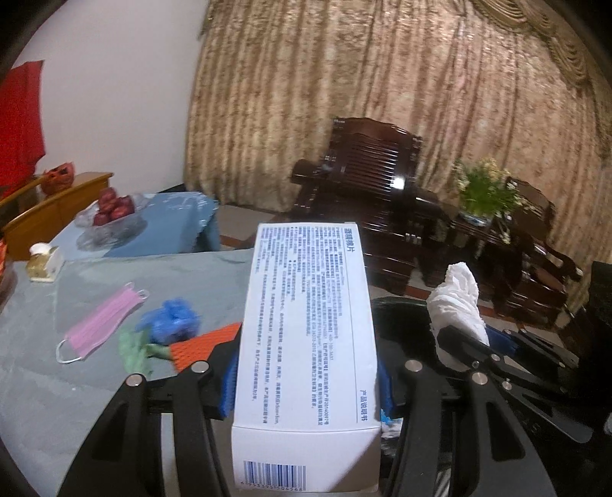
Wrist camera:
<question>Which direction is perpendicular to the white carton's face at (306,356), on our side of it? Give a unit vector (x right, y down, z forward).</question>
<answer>(0.00, -0.64, -0.77)</answer>
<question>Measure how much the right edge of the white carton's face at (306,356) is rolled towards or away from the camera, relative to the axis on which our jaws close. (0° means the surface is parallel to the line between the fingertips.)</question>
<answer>1° towards.</answer>
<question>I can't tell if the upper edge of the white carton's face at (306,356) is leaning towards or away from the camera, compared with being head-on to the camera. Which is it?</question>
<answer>Away.</answer>
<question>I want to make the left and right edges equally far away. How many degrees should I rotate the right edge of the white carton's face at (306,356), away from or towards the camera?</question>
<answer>0°.</answer>
